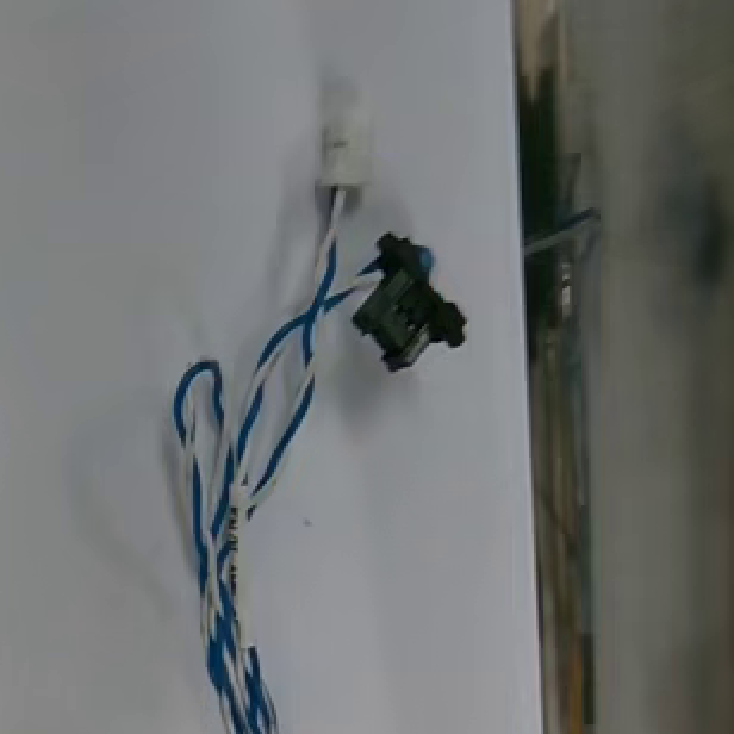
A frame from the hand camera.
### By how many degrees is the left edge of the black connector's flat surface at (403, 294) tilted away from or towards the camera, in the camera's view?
towards the camera by 8 degrees

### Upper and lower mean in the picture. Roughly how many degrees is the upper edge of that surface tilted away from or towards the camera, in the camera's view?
0 degrees

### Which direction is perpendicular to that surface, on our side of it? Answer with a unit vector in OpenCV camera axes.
[0.11, 0.07, -0.99]

